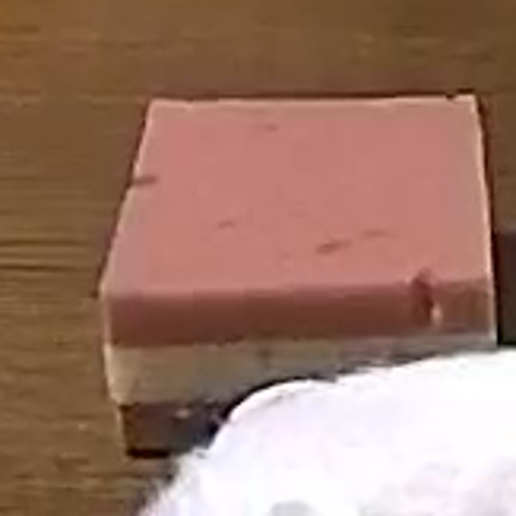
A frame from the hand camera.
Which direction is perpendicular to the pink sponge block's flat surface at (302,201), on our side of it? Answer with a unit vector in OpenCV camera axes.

x=-0.07, y=-0.92, z=-0.39

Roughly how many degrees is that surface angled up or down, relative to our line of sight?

Up by 68 degrees.

